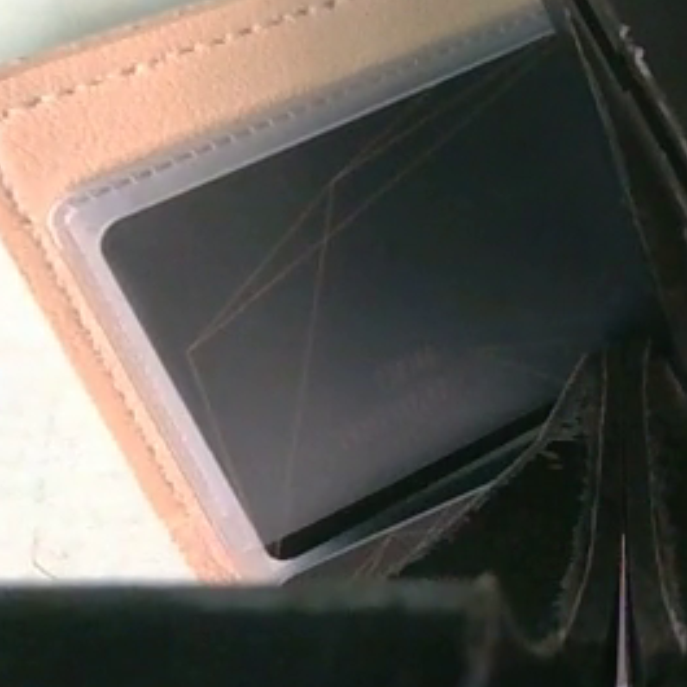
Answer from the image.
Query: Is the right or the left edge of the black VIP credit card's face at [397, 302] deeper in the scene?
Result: Right.
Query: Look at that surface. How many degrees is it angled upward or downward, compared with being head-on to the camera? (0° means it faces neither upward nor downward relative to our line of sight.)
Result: 28 degrees down.
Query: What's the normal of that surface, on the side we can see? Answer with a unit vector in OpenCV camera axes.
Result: x=0.25, y=0.48, z=-0.84
